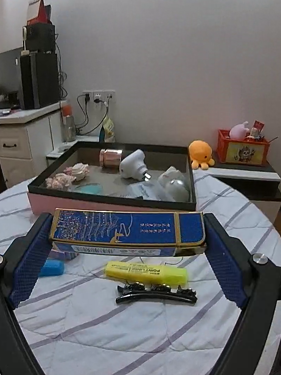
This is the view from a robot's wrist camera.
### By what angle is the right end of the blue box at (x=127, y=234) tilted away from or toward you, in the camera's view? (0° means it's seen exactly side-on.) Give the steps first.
Ends: right (x=205, y=231); left (x=50, y=230)
Axis, left to right (right, down, forward): x=1.00, y=-0.01, z=0.00
Result: 4 deg toward.

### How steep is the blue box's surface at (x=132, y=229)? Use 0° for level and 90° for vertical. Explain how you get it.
Normal (right, down, forward): x=0.00, y=-0.61, z=-0.79
Up: x=0.02, y=-0.85, z=-0.53
Result: 21 deg.

